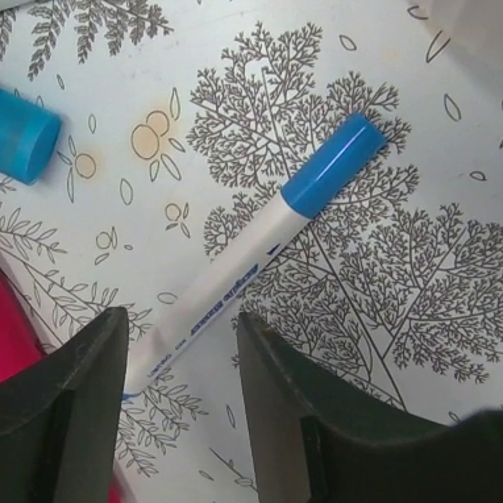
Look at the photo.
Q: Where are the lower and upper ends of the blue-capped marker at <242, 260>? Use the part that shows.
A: <118, 390> and <371, 124>
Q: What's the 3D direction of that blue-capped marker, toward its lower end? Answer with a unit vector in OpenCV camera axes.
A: [-0.62, 0.66, 0.42]
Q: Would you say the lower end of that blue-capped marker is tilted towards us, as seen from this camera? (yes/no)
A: no
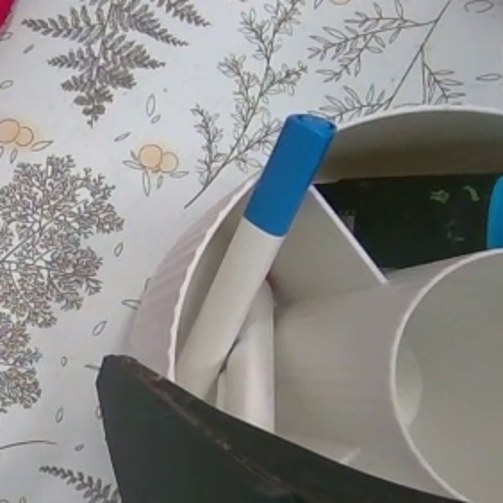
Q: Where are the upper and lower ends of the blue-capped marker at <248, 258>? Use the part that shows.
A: <317, 116> and <183, 388>
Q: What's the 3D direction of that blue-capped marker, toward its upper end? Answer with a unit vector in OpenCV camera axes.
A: [0.38, -0.85, -0.35]
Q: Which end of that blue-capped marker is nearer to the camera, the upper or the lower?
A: upper
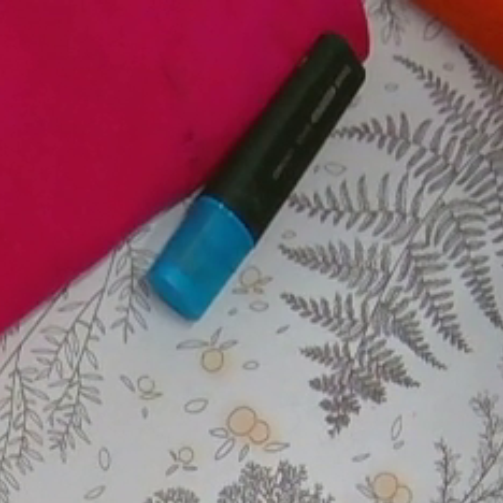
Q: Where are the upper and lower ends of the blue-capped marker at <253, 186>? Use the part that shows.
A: <353, 46> and <167, 306>
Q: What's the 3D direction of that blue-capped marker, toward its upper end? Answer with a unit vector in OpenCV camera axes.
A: [0.51, -0.74, 0.44]
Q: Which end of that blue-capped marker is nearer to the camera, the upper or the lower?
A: lower
